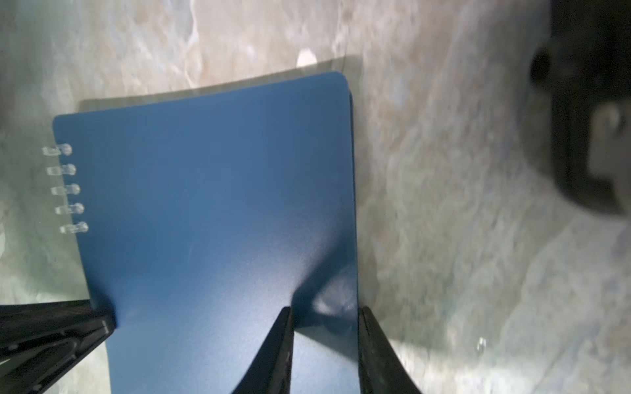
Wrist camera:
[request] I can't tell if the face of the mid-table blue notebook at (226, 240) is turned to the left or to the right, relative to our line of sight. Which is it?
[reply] left
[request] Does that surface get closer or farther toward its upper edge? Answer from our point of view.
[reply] closer
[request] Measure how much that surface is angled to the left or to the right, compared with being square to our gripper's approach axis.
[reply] 11° left
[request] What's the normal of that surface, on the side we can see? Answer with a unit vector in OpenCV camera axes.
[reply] [-0.21, 0.15, -0.97]
